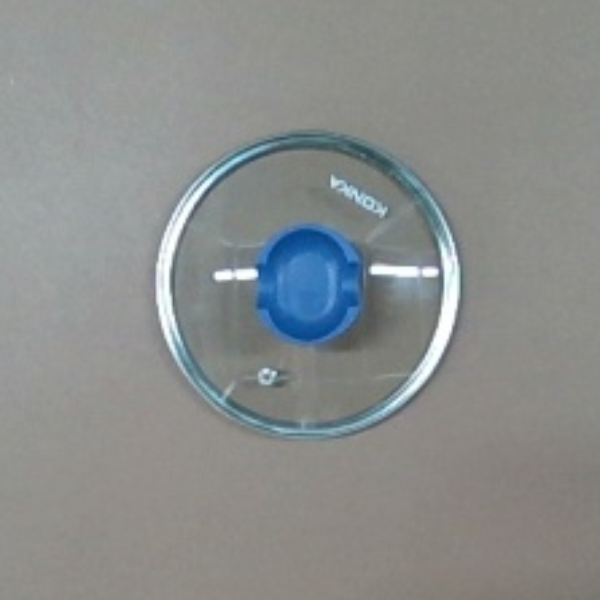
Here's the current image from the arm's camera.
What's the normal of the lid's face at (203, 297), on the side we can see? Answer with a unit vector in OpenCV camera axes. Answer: x=-0.01, y=-0.02, z=-1.00
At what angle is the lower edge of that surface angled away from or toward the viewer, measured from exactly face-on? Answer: Toward by 1 degree
